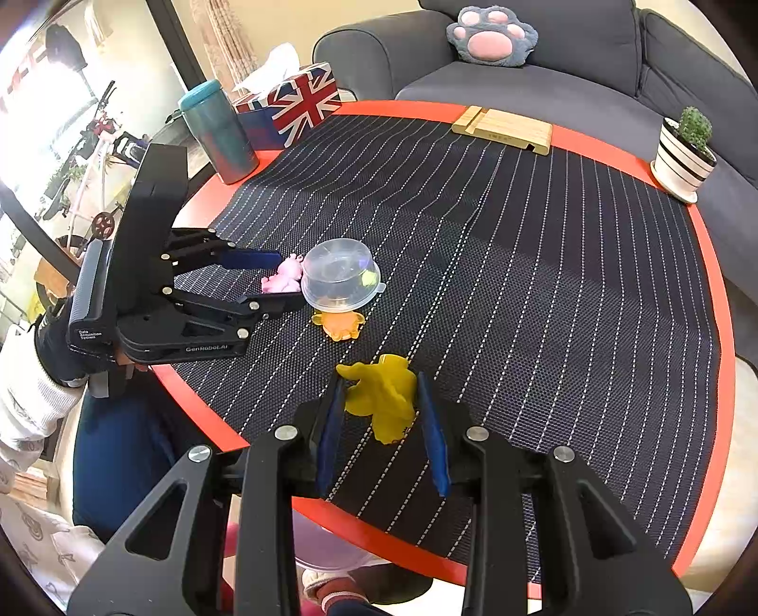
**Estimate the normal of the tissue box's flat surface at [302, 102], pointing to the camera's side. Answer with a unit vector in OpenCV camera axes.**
x=0.87, y=0.33, z=-0.37

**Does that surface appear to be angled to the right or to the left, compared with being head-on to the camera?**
right

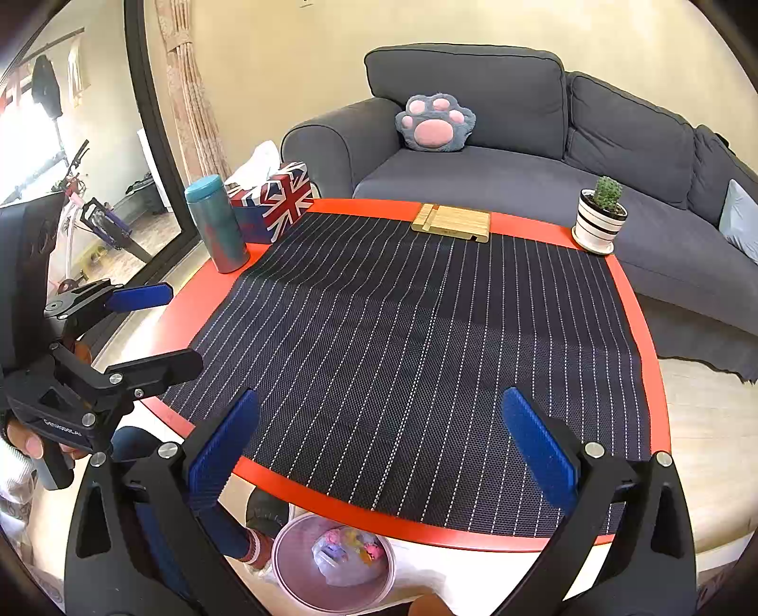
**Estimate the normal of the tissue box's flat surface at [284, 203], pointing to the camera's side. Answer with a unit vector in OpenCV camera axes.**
x=0.95, y=0.18, z=-0.27

